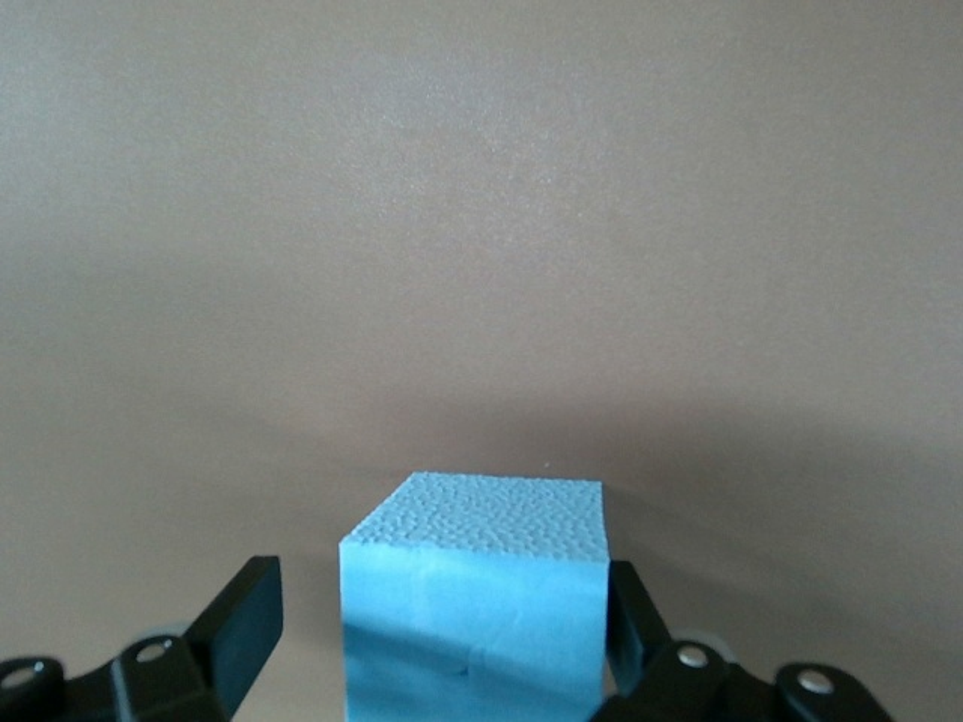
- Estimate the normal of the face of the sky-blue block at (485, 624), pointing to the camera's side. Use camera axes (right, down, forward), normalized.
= (-0.14, 0.09, -0.99)
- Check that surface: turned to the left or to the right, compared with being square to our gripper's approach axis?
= left
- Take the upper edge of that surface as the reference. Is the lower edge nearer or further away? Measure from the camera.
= further away
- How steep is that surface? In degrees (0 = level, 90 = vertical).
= 1°
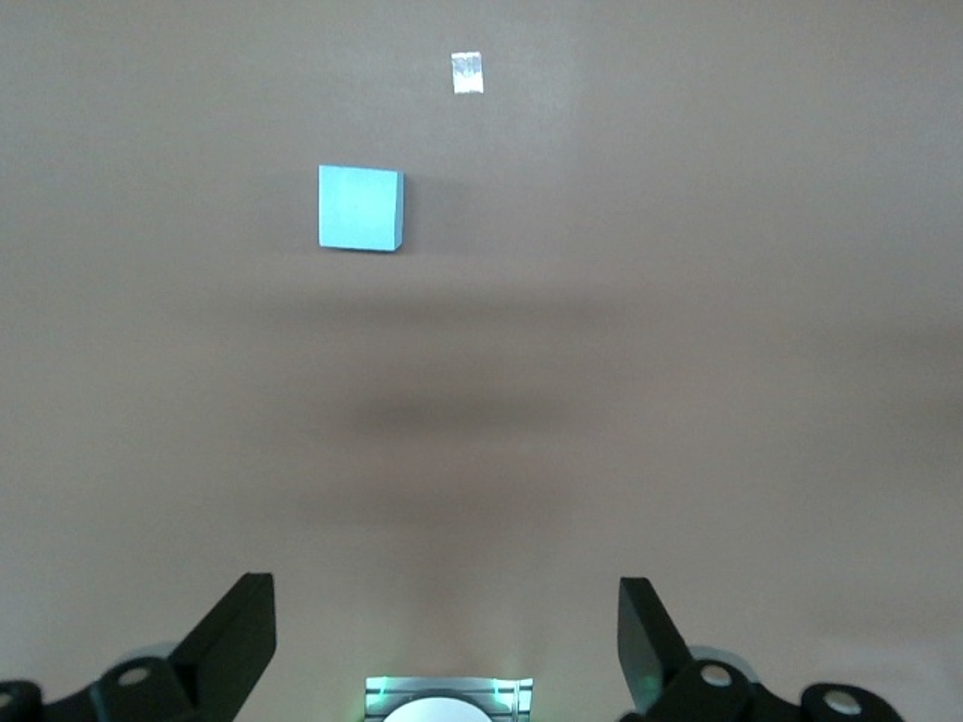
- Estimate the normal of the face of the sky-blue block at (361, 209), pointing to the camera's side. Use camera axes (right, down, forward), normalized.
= (0.12, 0.25, -0.96)
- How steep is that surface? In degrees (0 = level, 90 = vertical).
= 6°
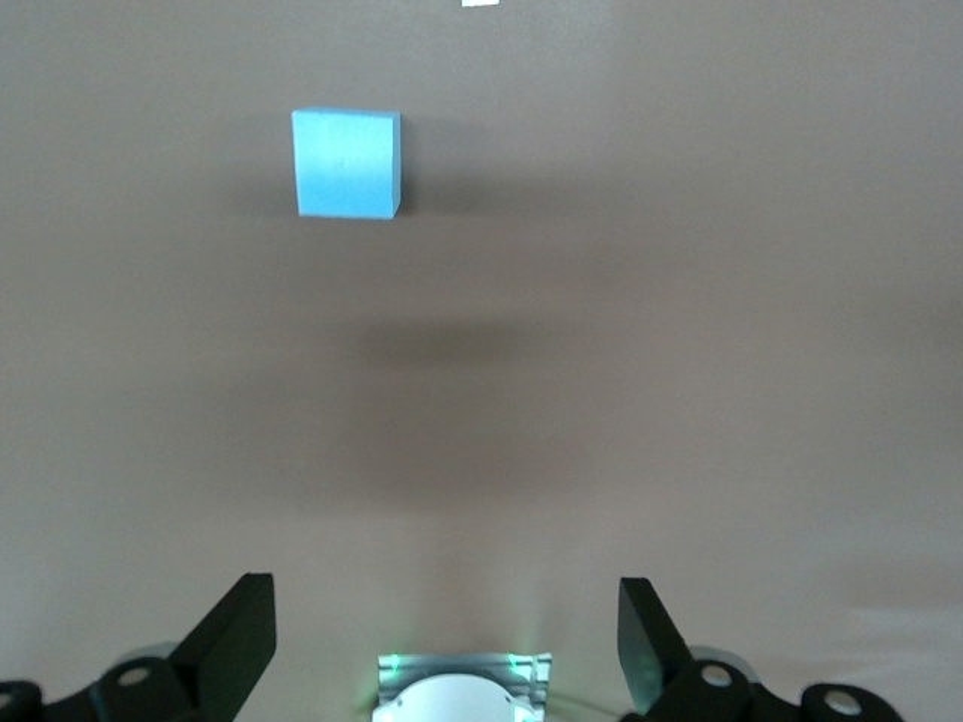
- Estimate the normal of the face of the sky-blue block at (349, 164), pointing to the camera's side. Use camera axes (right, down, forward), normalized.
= (0.12, 0.37, -0.92)
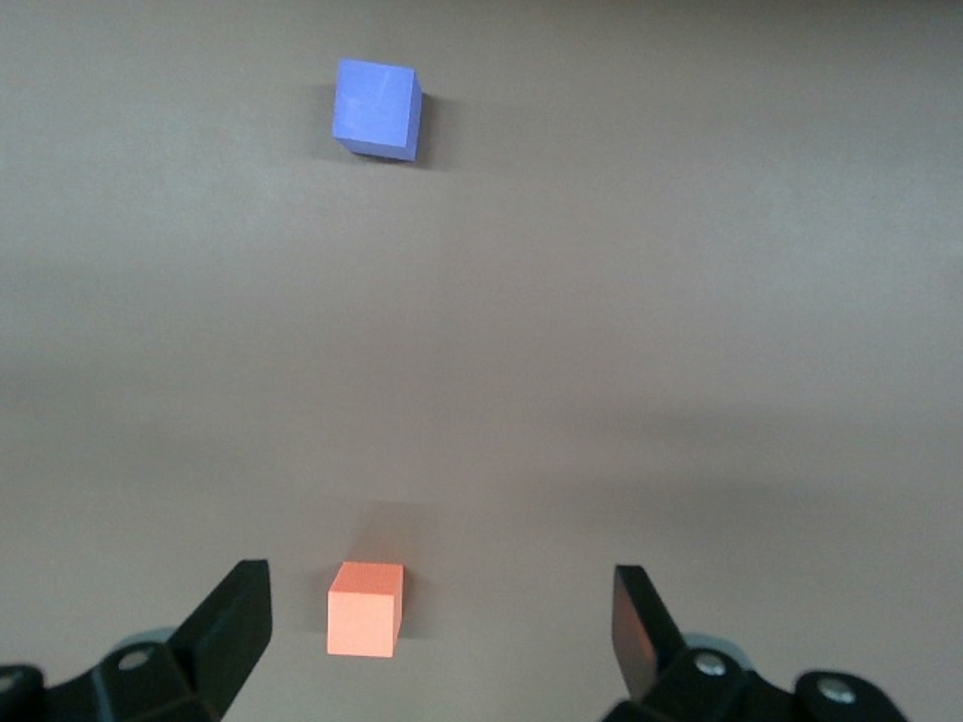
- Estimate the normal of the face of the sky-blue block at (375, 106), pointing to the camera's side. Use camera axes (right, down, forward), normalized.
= (0.03, 0.18, -0.98)
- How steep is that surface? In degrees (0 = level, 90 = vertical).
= 2°
